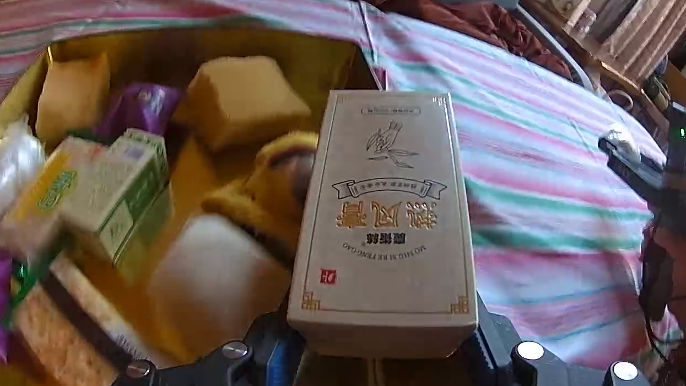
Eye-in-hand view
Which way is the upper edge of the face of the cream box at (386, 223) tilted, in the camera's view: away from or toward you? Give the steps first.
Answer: Normal (right, down, forward): [-0.11, -0.61, -0.78]
Result: Away from me
